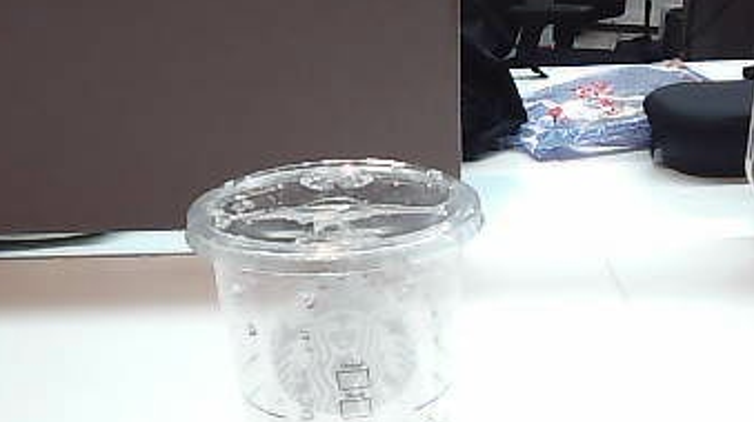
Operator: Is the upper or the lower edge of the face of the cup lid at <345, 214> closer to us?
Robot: Lower.
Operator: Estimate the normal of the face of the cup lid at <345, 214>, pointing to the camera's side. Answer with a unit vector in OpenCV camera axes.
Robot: x=-0.05, y=-0.91, z=-0.42
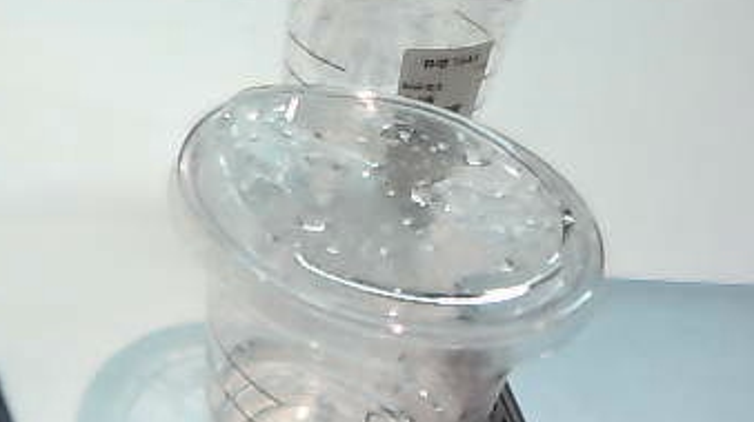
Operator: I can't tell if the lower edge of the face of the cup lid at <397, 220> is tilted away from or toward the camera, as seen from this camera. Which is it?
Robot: Toward.
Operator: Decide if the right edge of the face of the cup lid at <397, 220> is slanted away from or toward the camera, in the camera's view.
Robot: Away.
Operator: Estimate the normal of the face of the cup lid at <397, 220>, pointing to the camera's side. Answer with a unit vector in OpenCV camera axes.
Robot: x=0.23, y=-0.75, z=-0.62
